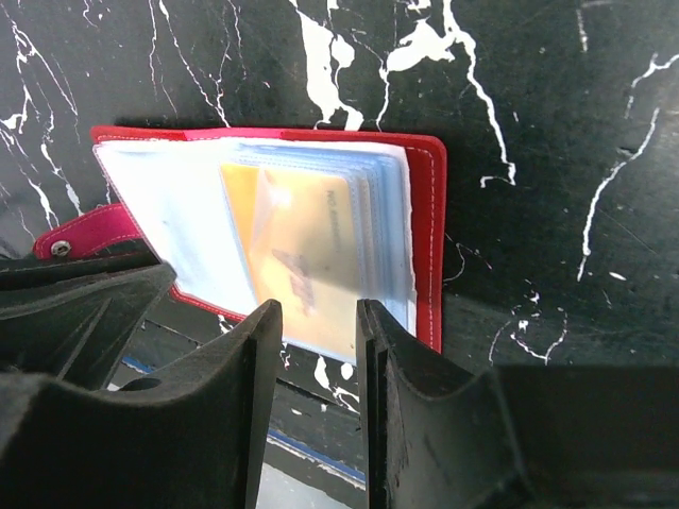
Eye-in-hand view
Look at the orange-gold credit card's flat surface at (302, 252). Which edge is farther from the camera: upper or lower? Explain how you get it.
Normal (right, down, forward): [-0.44, 0.57, -0.69]
Result: lower

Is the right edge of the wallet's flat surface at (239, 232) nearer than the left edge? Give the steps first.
Normal (right, down, forward): [-0.49, 0.57, -0.66]
Result: yes

